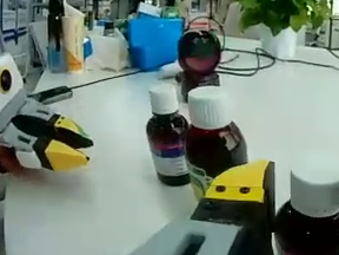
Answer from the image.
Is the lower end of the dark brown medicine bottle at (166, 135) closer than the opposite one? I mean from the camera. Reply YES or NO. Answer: NO
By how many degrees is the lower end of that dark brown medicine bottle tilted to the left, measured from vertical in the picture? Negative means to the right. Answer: -6
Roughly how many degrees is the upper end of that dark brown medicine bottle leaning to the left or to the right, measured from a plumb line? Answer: right by 7 degrees
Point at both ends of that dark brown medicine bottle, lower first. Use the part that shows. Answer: (173, 185) and (163, 84)
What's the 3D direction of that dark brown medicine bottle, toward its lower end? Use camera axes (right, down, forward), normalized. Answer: x=0.04, y=0.97, z=0.22
